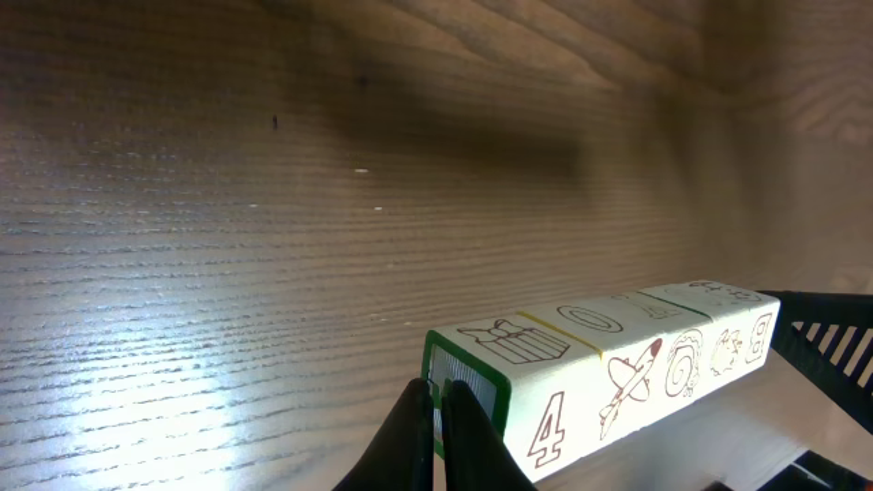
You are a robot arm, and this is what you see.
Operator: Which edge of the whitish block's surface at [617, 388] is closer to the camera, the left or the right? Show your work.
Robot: Normal (right, down, forward): x=0.55, y=0.20, z=-0.81
Result: the left edge
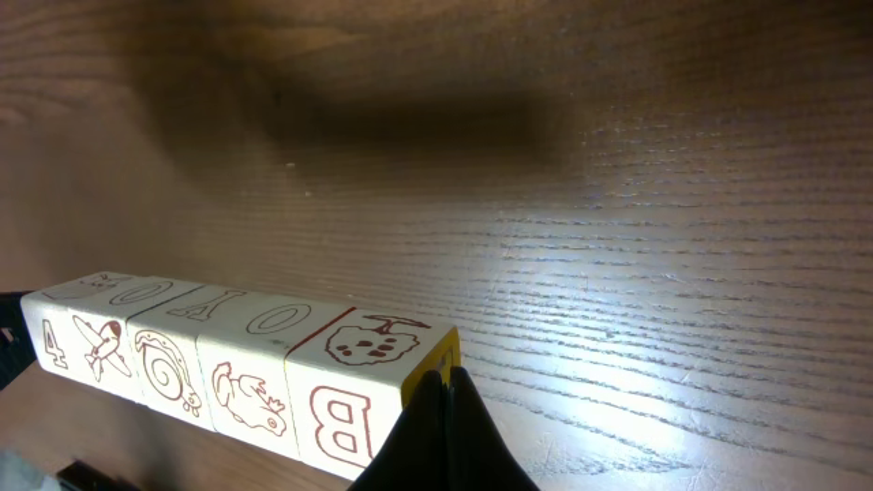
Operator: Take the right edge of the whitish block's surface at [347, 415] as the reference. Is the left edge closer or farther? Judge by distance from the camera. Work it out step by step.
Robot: Normal (right, down, forward): x=-0.42, y=0.26, z=-0.87
Result: farther
